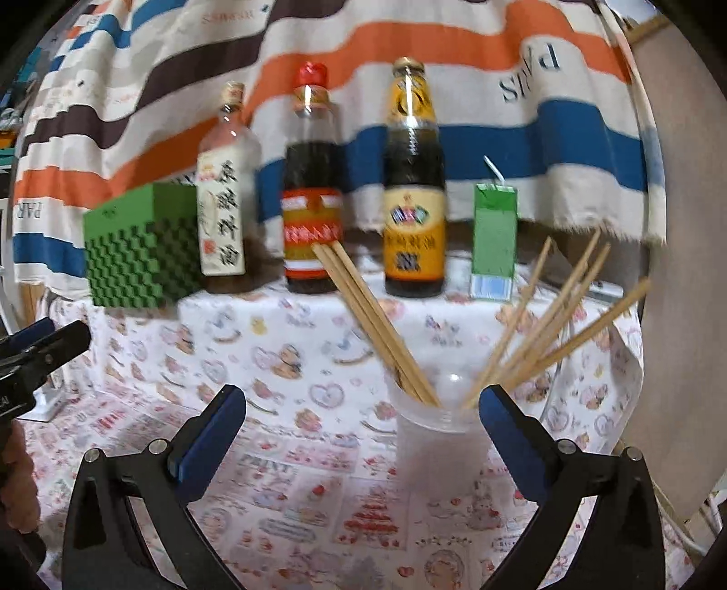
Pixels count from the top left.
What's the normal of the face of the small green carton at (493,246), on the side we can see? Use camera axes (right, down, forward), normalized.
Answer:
(-0.36, 0.24, -0.90)
